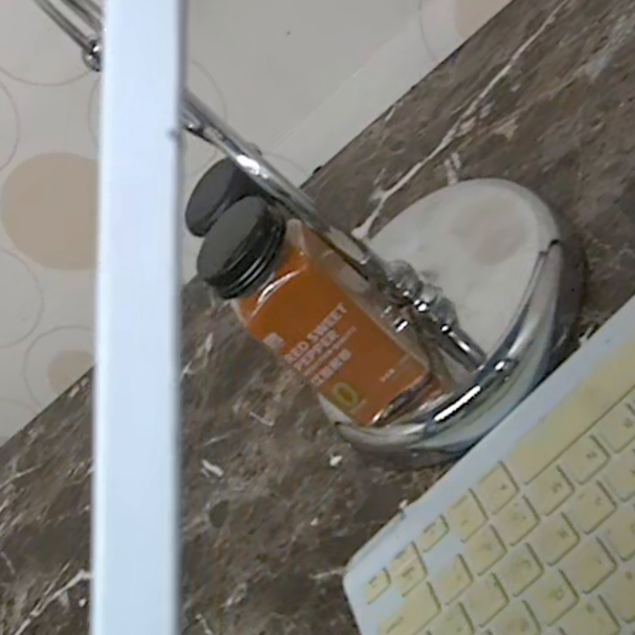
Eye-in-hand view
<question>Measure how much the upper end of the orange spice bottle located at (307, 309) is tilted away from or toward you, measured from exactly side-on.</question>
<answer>26° toward me</answer>
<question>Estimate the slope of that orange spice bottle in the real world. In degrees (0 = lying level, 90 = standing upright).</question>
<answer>83°</answer>
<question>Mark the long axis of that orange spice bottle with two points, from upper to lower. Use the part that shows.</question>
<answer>(218, 214) and (399, 410)</answer>
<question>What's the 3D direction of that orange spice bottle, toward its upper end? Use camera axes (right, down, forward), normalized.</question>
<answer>(-0.63, -0.64, -0.44)</answer>
